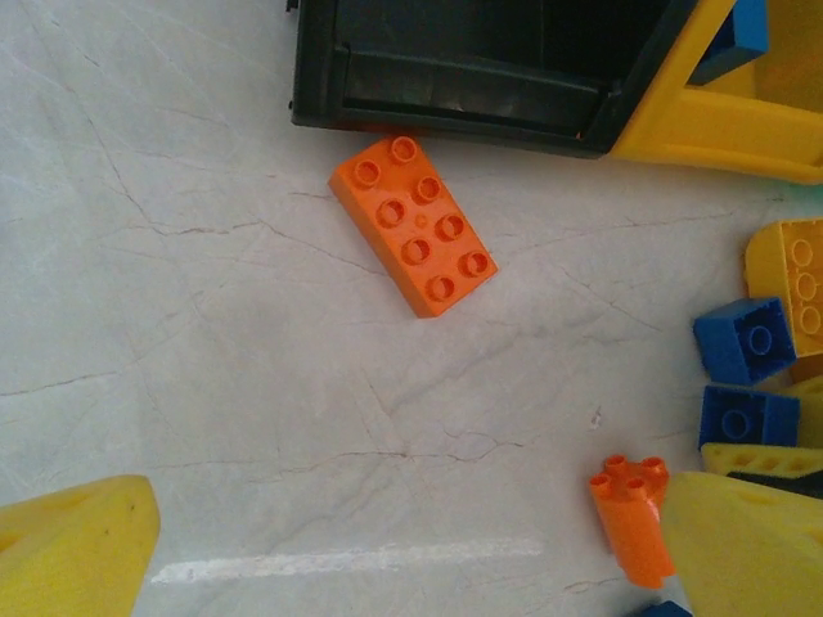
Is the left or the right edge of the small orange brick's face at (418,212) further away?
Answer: The right edge.
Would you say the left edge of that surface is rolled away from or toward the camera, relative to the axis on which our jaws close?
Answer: Toward the camera.
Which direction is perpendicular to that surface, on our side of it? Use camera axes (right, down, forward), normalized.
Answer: (0.29, -0.03, -0.96)
